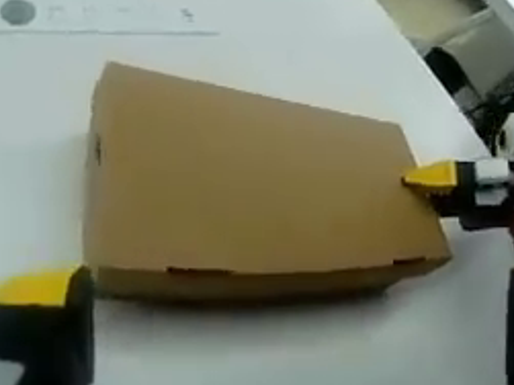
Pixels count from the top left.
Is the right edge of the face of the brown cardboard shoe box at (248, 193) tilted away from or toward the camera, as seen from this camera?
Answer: away from the camera
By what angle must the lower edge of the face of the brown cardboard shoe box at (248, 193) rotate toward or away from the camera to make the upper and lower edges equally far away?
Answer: turn it 28° away from the camera
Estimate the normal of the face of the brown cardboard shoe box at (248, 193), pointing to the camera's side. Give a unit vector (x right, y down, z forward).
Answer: (0.44, -0.43, -0.79)
